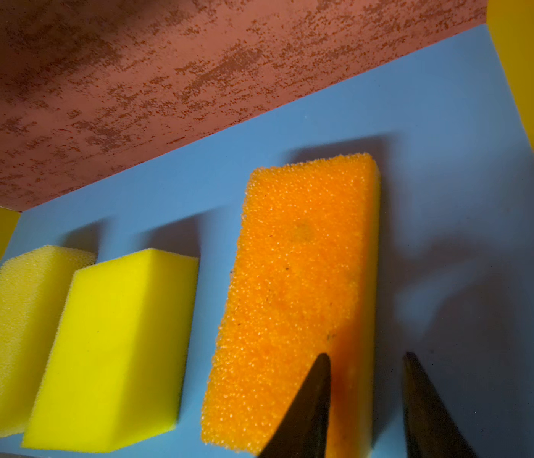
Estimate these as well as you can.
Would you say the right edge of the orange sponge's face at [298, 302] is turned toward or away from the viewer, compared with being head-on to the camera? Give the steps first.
Normal (right, down, forward): [-0.61, -0.31, -0.73]
Result: Toward
